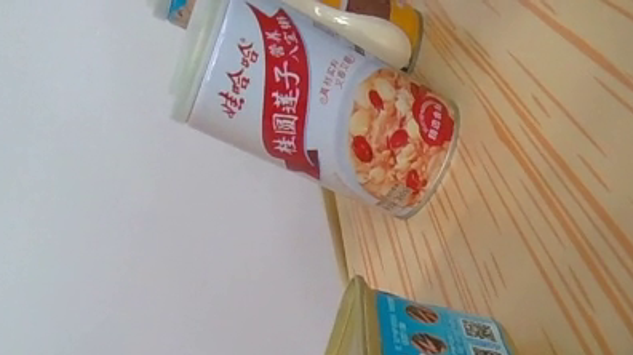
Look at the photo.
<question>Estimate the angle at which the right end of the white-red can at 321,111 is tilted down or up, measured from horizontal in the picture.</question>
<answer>Down by 26°.</answer>
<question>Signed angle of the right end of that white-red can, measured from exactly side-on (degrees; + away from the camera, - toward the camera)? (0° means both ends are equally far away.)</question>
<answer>12</answer>
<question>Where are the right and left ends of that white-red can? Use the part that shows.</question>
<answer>445,171 and 182,44</answer>
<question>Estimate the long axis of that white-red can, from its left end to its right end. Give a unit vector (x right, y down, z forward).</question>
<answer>x=0.90, y=0.36, z=0.23</answer>
